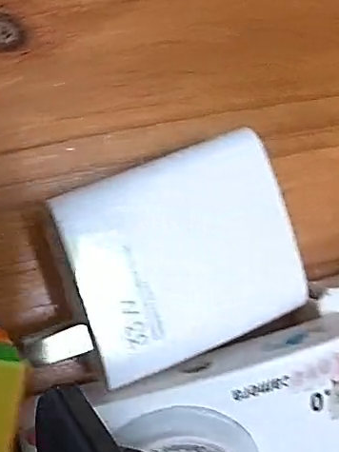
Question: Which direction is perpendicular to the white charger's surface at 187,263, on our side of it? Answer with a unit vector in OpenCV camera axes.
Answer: x=0.32, y=-0.06, z=-0.94

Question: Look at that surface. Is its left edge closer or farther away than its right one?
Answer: closer

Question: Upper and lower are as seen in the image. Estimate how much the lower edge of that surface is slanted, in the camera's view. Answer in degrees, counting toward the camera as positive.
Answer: 0

